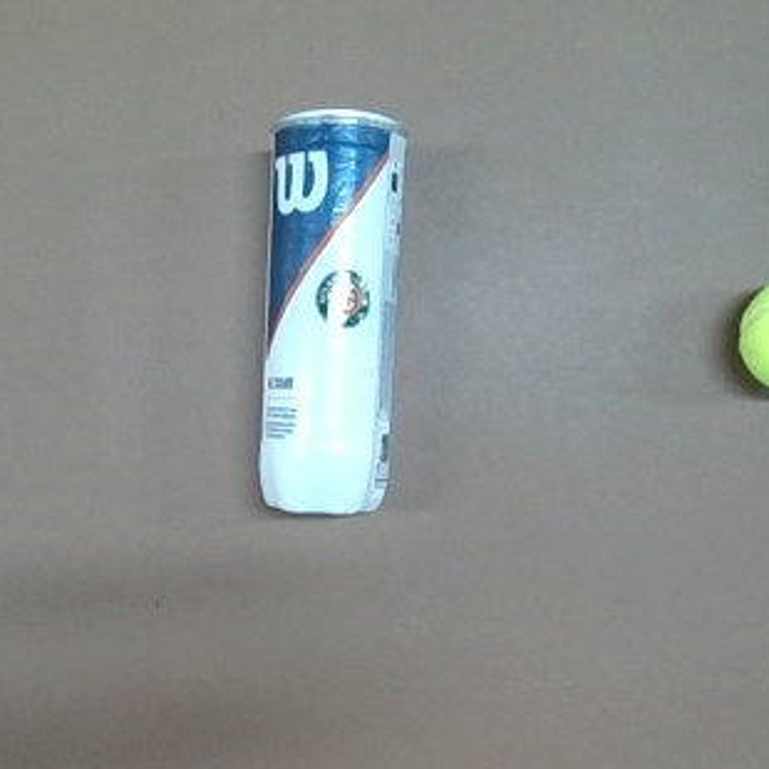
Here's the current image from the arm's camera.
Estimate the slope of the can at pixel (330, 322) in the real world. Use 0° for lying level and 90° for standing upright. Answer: 2 deg.
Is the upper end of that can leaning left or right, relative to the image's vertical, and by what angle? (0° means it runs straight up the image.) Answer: 2 deg right.
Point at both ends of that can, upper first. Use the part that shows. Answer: (338, 109) and (323, 513)
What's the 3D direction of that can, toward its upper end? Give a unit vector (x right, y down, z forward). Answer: x=0.04, y=-1.00, z=-0.01
